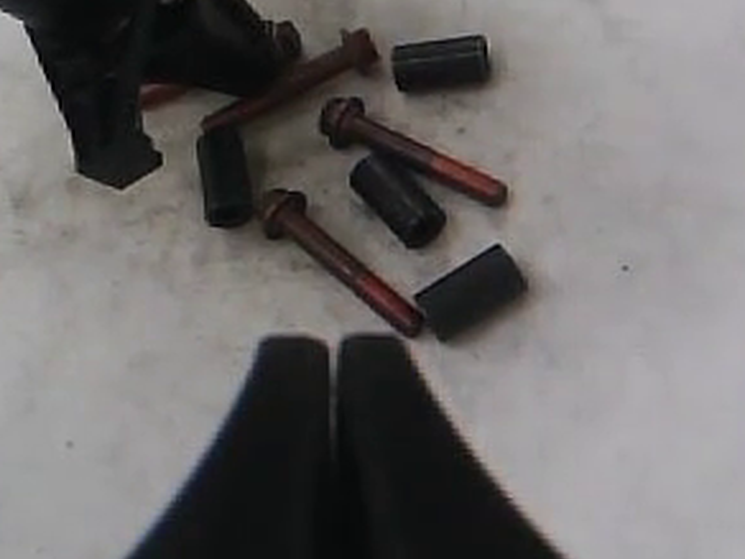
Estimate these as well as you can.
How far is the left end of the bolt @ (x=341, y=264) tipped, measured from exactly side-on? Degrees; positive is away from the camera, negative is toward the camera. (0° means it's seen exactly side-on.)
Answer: 27
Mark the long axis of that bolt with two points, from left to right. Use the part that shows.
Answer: (x=263, y=198) and (x=421, y=331)
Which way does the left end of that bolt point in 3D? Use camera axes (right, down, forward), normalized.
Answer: x=-0.70, y=-0.57, z=0.43
